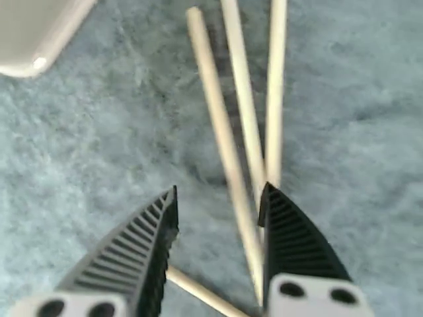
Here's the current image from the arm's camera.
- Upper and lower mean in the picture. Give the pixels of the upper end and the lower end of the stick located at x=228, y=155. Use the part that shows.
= x=191, y=7 and x=265, y=303
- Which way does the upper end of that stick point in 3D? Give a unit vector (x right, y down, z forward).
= (-0.25, -0.96, -0.15)
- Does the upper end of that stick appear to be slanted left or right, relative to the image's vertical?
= Left
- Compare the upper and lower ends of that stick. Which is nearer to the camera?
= Upper
